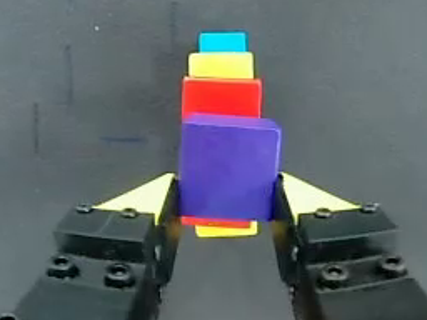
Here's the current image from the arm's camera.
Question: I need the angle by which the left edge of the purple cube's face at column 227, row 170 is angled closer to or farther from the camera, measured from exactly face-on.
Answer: 2° farther

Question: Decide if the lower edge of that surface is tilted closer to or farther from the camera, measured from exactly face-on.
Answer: farther

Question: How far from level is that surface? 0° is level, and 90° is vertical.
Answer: 6°

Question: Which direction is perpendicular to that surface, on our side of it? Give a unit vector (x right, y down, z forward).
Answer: x=-0.08, y=0.29, z=-0.95

